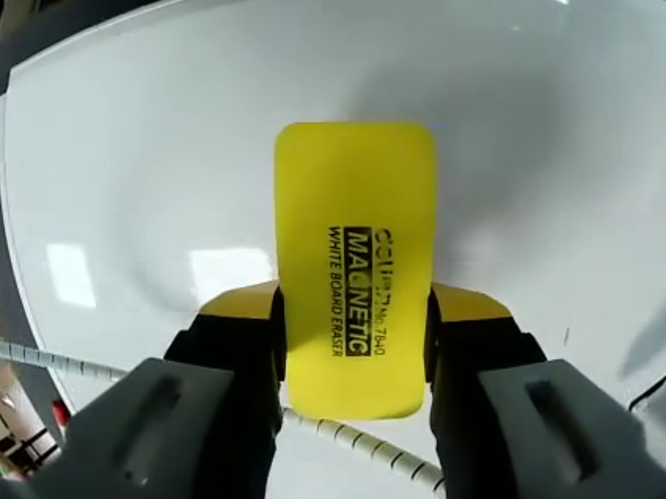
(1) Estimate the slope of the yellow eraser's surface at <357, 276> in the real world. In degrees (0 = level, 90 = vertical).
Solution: 3°
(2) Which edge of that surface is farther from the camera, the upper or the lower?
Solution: Lower
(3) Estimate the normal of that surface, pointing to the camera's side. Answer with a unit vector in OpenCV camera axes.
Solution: [-0.07, 0.22, -0.97]
